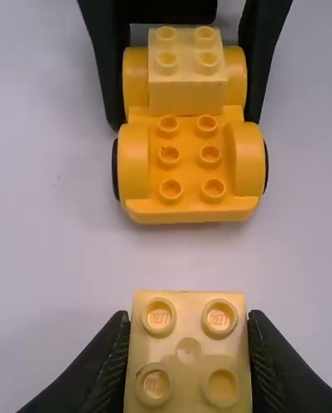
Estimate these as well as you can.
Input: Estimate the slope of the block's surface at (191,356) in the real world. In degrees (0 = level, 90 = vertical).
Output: 4 degrees
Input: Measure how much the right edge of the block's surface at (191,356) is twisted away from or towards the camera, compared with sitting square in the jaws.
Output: 1 degree away
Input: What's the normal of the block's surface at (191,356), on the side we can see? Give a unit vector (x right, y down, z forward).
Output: [-0.04, -0.52, -0.85]
